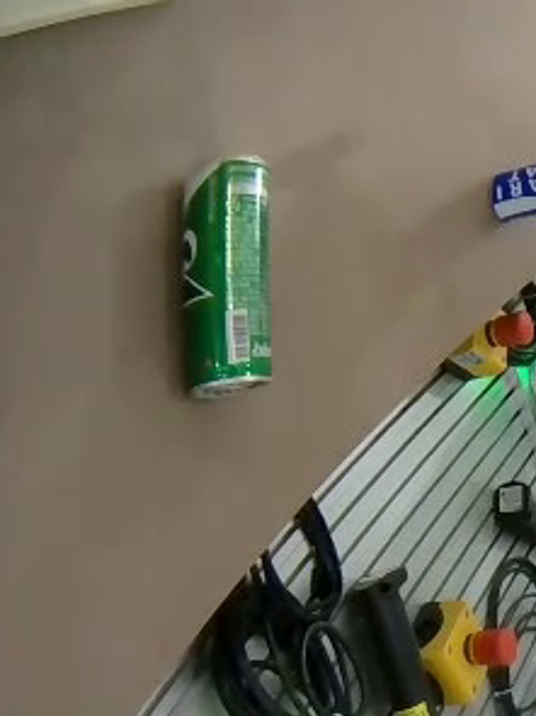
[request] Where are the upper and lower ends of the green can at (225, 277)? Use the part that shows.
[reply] (232, 160) and (226, 394)
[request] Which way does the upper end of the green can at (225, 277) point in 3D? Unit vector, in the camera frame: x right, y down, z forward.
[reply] (-0.05, -0.99, 0.15)
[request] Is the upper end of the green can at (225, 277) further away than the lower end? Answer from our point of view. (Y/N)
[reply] Y
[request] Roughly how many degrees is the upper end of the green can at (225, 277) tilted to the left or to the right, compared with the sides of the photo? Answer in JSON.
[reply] {"direction": "right", "degrees": 2}
